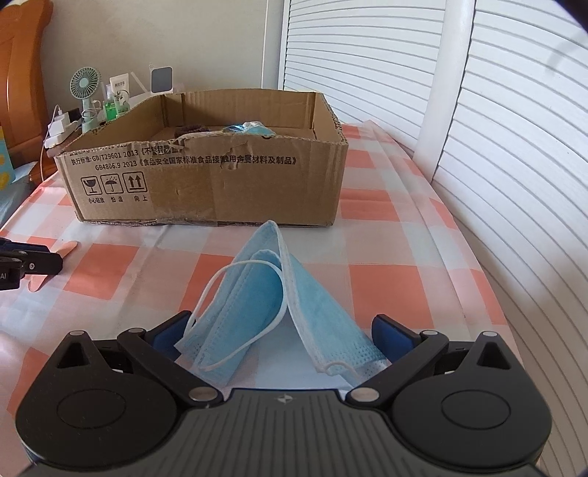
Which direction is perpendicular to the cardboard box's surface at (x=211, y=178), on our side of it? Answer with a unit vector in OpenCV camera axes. [0.02, 0.65, -0.76]
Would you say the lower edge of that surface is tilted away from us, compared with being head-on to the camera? Yes.
